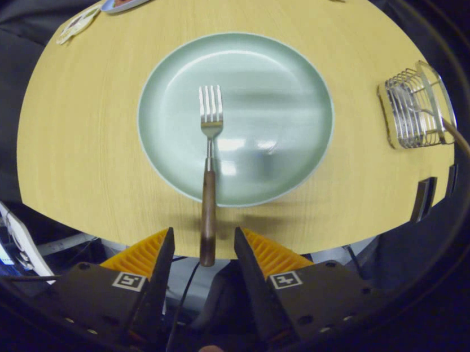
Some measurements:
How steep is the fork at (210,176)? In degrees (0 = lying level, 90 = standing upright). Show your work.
Ends: upper (211,85); lower (207,266)
Axis, lower to upper (right, down, forward): [-0.02, -0.98, 0.19]
Up: [-0.04, 0.09, -0.99]
Result: 16 deg
